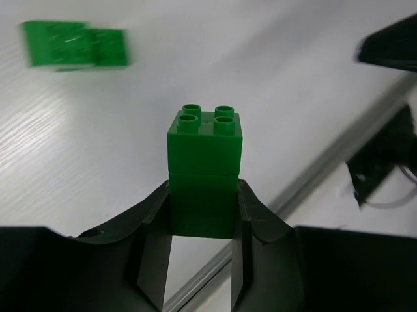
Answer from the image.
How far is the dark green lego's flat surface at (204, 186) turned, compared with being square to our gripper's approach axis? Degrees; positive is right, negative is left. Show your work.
Normal (right, down, forward): x=-0.04, y=0.46, z=-0.89
Fingers: x=0.01, y=-0.77, z=0.64
Result: -2
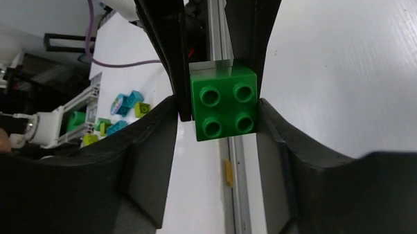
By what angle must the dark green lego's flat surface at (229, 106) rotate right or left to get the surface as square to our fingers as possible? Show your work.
Normal (right, down, forward): x=0.11, y=0.35, z=-0.93
Fingers: x=0.05, y=-0.87, z=0.50
Result: turn it left by 13 degrees
